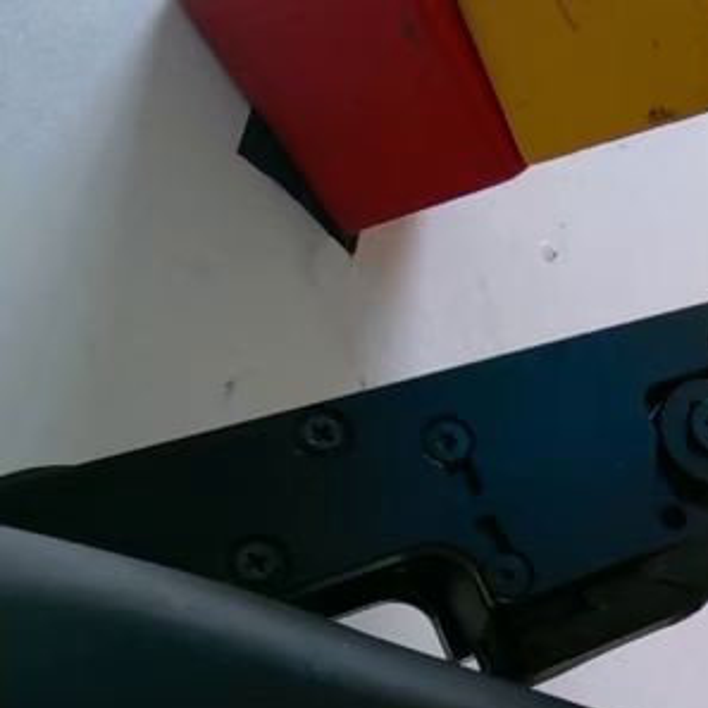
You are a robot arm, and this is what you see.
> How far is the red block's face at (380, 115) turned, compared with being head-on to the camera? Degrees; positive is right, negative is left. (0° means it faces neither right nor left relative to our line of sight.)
-32
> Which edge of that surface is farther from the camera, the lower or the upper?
Lower
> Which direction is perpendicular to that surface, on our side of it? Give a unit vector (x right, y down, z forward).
x=-0.50, y=0.55, z=-0.67
